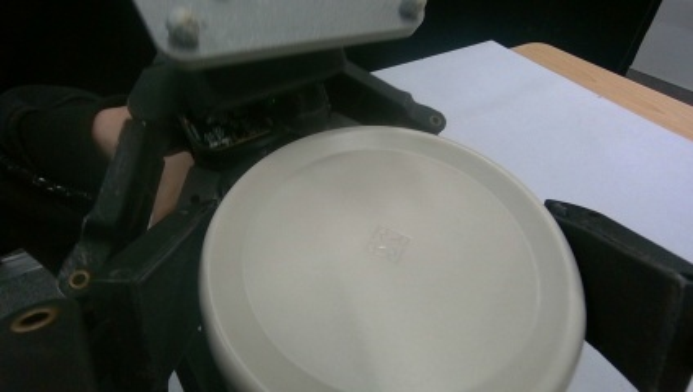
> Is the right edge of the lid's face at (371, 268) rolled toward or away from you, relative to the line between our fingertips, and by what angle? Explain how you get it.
Normal (right, down, forward): x=0.04, y=-0.61, z=-0.79
Line between the fingertips: x=1.00, y=0.01, z=0.01
Result: away by 2 degrees
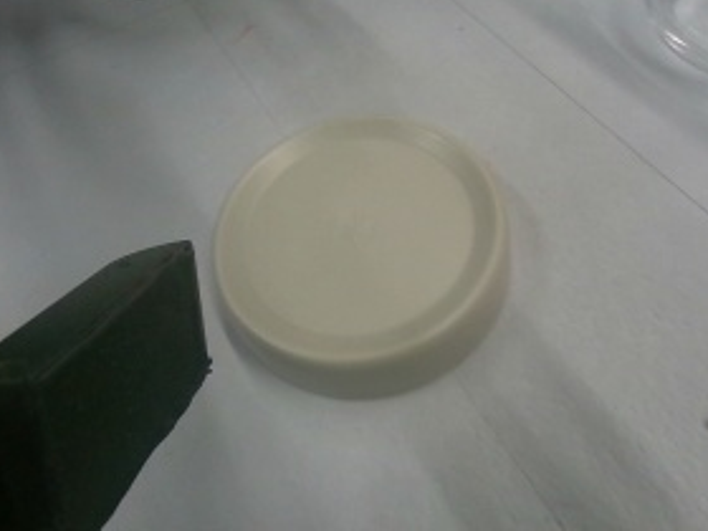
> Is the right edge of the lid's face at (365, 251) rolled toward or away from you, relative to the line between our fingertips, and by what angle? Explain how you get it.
Normal (right, down, forward): x=-0.18, y=-0.48, z=-0.86
Line between the fingertips: x=0.99, y=0.01, z=-0.12
Result: toward by 5 degrees
